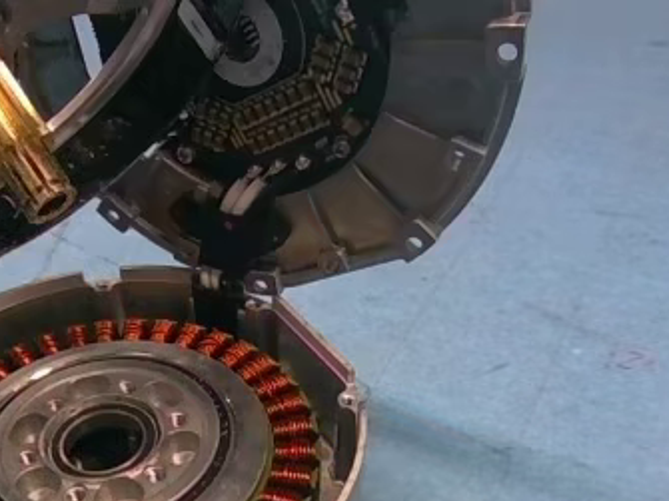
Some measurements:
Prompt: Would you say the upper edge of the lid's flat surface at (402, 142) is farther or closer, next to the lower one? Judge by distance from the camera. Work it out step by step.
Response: Normal (right, down, forward): [-0.41, 0.49, -0.77]
Result: closer

